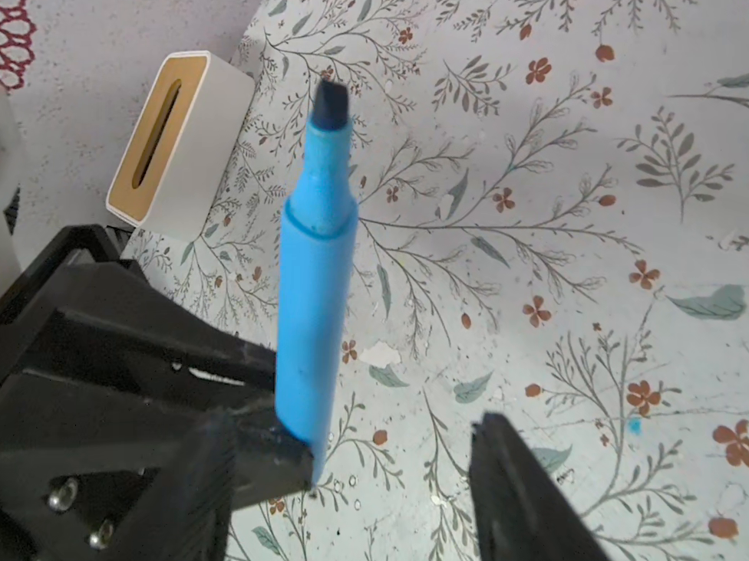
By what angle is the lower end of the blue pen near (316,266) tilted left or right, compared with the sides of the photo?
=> 5° left
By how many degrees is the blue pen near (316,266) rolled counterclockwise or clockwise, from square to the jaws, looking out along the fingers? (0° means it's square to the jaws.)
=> 6° clockwise
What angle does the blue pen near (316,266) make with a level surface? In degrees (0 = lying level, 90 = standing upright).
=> 36°
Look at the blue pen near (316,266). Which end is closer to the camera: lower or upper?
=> the upper end
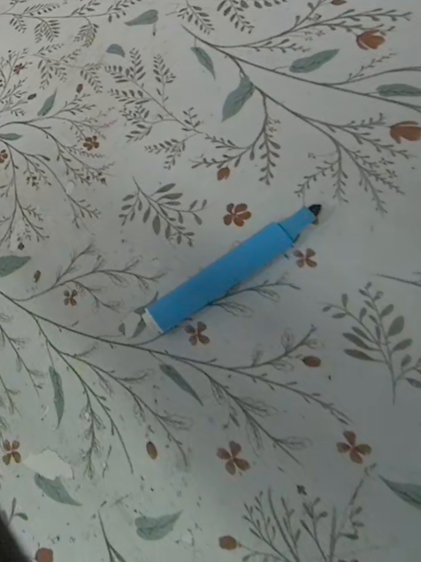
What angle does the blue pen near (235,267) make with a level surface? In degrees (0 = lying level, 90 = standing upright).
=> 0°
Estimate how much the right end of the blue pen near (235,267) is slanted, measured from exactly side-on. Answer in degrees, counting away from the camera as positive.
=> 4
